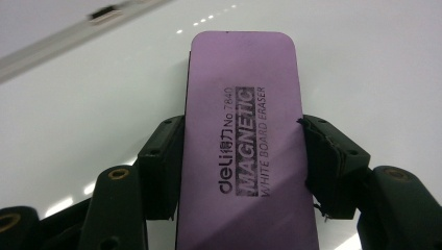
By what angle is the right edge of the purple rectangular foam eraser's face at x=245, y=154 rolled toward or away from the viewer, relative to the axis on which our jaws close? 1° away.
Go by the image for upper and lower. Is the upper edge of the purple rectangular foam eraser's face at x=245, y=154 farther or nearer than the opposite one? Farther.
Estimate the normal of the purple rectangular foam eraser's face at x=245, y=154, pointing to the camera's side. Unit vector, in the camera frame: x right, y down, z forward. x=0.02, y=-0.33, z=-0.94
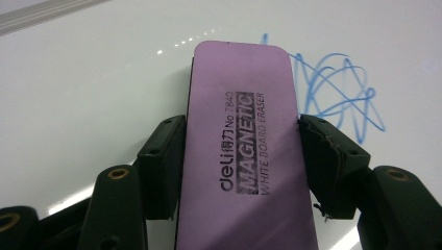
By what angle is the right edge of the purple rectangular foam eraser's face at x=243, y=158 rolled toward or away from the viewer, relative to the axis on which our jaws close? 5° away.
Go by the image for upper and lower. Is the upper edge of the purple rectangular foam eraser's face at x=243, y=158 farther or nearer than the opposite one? Farther.
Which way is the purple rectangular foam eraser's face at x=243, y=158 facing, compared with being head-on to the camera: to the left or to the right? Right.
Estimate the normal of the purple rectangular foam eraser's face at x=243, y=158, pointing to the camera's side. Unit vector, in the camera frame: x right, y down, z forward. x=0.09, y=-0.43, z=-0.90
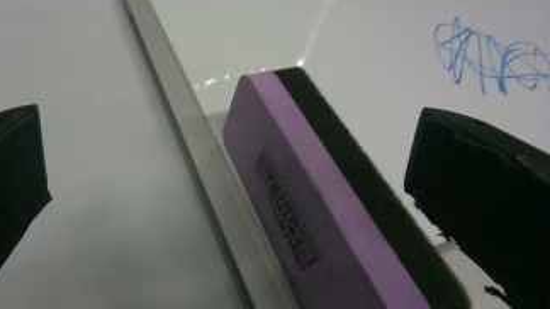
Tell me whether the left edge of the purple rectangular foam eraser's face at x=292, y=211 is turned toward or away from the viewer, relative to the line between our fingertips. Away.
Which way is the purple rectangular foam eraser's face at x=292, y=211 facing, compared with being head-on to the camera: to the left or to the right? Left.
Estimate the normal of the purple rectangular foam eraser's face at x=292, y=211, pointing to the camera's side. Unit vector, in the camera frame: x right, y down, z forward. x=-0.83, y=0.18, z=-0.53
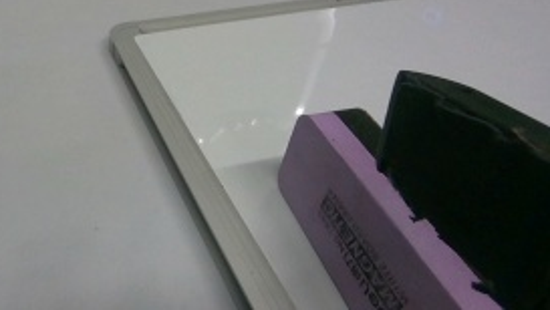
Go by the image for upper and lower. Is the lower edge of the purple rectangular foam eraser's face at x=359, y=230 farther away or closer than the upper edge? Farther away.
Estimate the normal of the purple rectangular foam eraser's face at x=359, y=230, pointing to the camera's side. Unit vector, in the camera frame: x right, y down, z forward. x=-0.86, y=0.12, z=-0.49
